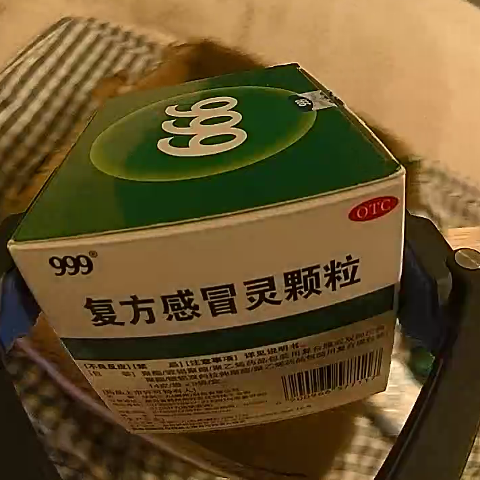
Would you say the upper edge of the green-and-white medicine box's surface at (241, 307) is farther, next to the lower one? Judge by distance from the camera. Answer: No
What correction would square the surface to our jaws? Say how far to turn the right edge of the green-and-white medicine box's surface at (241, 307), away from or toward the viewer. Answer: Turn it 2 degrees toward the viewer
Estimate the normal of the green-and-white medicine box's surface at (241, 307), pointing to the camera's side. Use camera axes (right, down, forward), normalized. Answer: [0.09, 0.59, -0.81]
